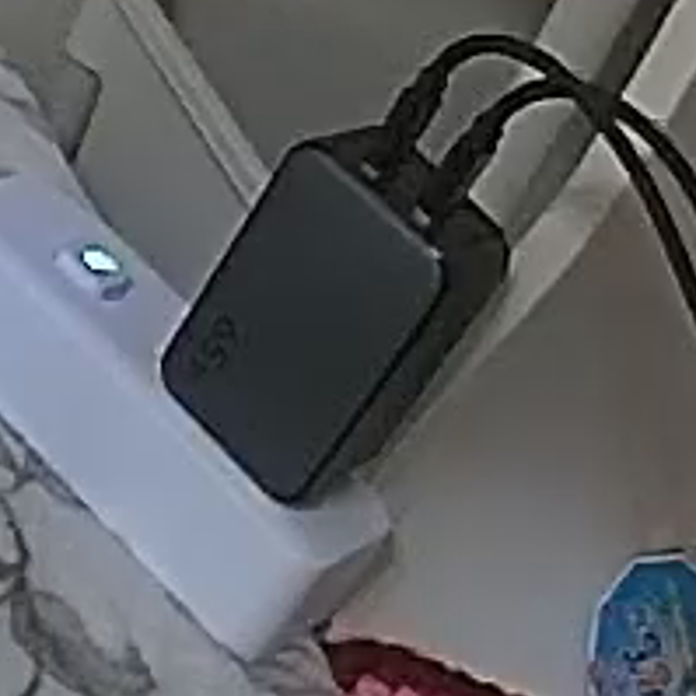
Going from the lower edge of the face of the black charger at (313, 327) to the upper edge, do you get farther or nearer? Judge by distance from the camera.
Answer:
Nearer
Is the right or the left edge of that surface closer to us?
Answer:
Right
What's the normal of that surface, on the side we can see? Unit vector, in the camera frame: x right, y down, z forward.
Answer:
(-0.42, 0.21, -0.88)
